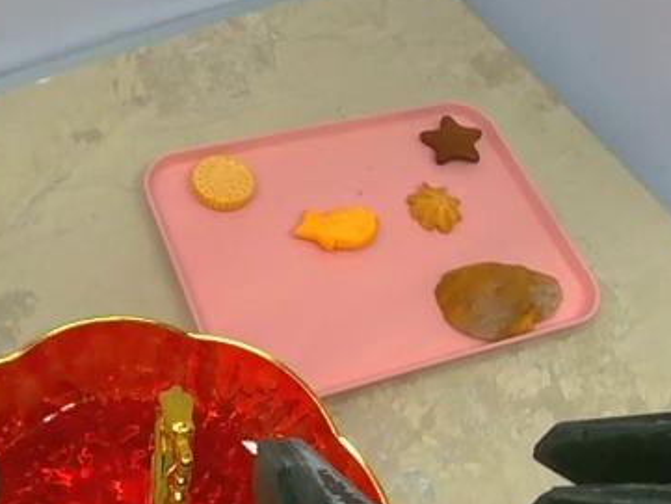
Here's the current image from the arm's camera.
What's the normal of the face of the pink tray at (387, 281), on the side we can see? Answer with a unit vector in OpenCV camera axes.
(0.27, -0.55, -0.79)
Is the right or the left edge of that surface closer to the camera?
the left edge
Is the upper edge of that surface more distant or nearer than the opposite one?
more distant
